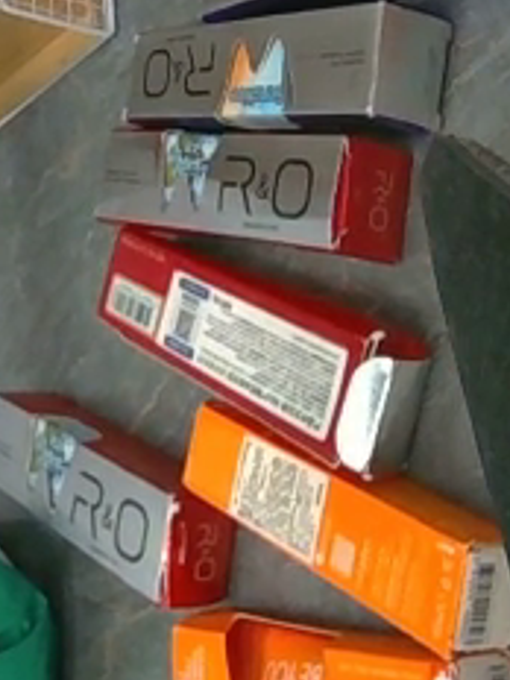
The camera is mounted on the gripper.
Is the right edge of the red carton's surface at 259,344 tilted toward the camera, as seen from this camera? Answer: Yes
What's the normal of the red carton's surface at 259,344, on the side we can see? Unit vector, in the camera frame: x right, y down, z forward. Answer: x=-0.75, y=-0.09, z=-0.66
